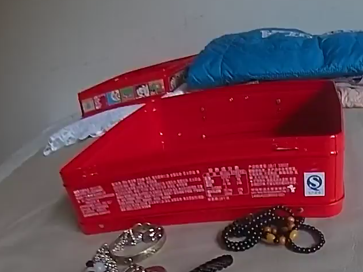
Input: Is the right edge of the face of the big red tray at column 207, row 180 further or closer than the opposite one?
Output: Closer.
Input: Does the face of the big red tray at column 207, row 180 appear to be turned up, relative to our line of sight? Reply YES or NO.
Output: NO
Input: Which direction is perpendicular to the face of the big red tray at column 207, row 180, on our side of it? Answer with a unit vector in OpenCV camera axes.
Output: (-0.32, 0.33, -0.89)
